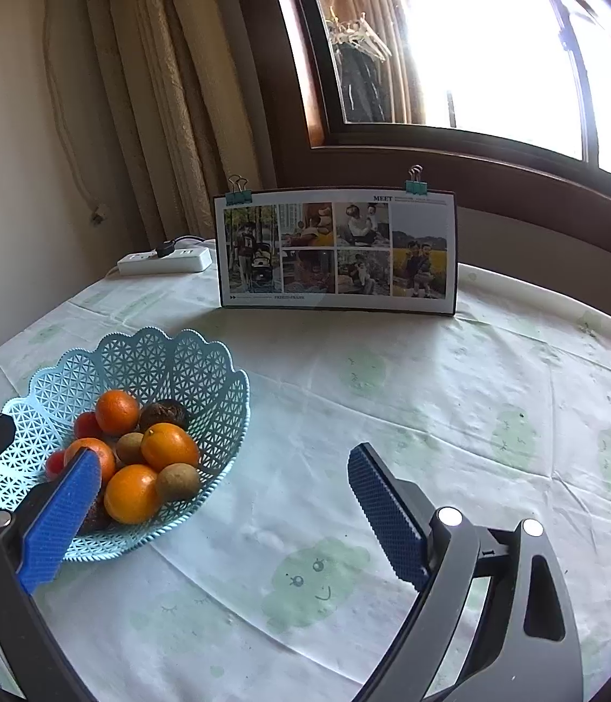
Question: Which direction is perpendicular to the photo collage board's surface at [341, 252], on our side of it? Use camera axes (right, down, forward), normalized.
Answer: [-0.15, 0.32, -0.94]

